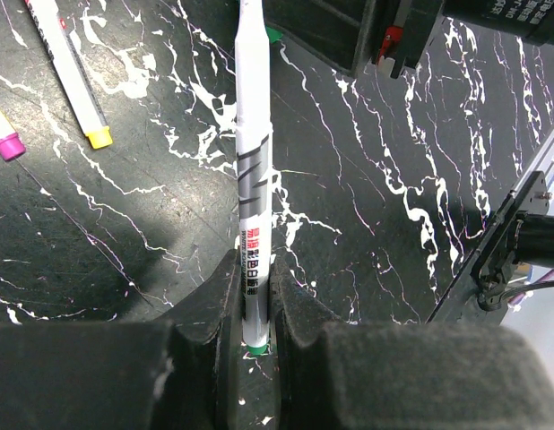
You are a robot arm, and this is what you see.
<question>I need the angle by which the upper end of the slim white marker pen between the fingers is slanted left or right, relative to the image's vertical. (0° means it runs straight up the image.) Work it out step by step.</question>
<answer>Ends: upper <251, 0>; lower <258, 353>
Result: left by 1 degree</answer>
